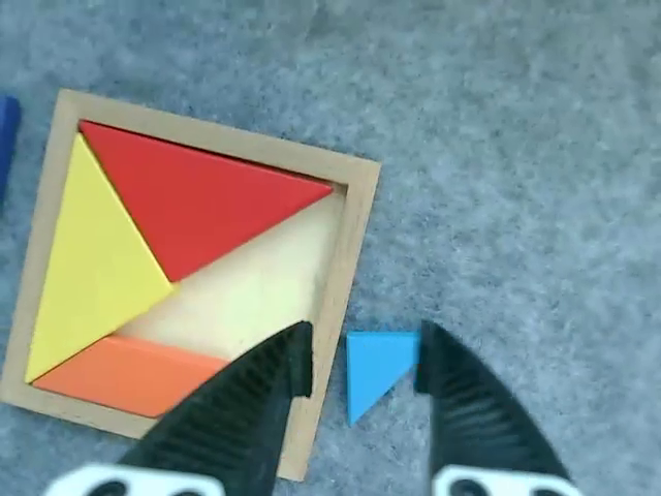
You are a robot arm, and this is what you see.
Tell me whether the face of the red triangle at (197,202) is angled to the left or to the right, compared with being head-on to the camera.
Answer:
left
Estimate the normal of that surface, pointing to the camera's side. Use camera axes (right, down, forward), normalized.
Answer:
(-0.07, 0.04, -1.00)
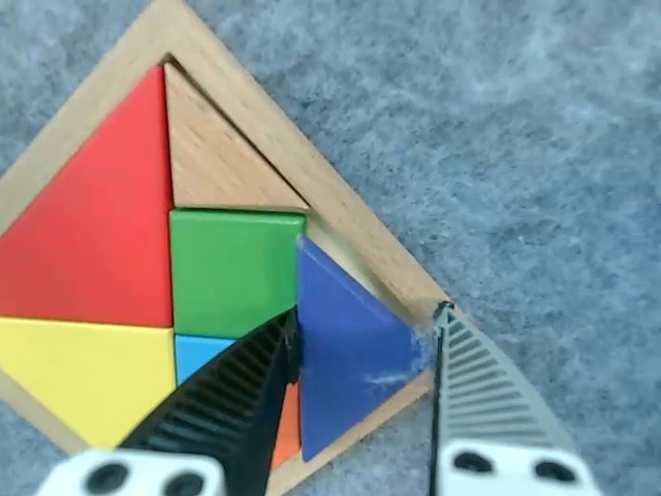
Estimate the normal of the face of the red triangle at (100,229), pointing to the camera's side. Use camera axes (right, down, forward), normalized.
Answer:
(-0.06, 0.26, -0.96)
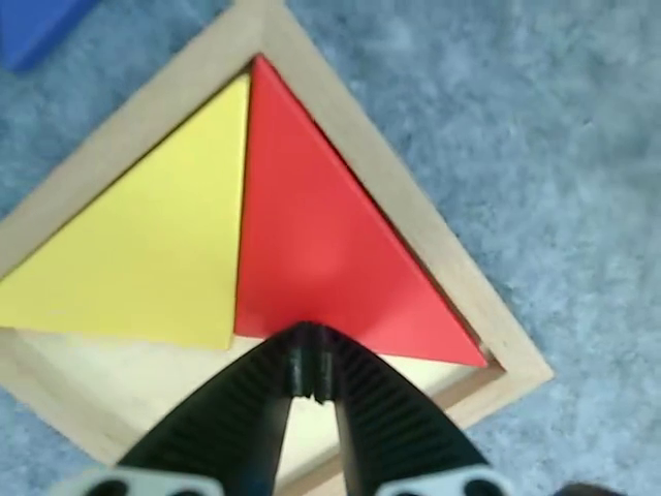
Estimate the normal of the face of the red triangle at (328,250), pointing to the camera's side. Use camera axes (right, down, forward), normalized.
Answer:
(-0.04, 0.40, -0.91)
